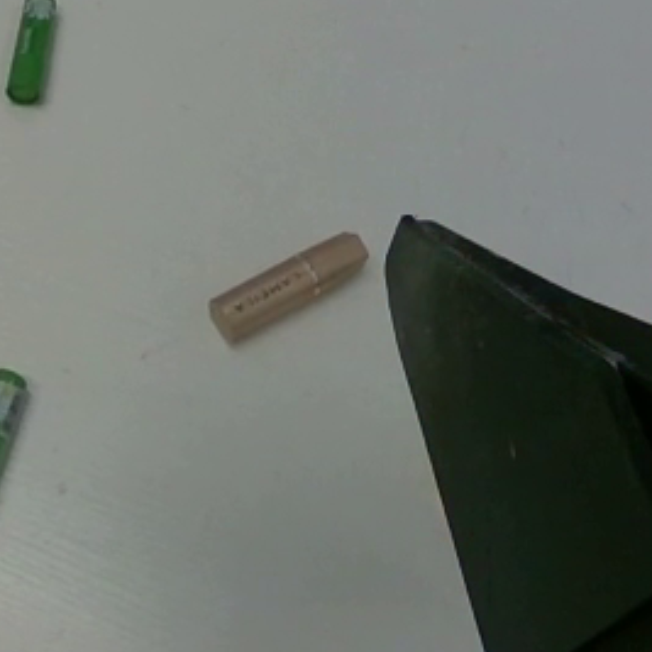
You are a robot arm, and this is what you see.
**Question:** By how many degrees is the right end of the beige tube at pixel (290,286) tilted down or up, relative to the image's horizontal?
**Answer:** up by 28°

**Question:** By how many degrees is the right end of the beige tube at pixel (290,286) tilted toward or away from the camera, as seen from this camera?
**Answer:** away from the camera by 21°

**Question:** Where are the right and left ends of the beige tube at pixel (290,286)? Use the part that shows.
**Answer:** (366,246) and (214,326)

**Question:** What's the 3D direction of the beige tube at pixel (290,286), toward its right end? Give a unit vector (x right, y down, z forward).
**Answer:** x=0.81, y=-0.46, z=0.37

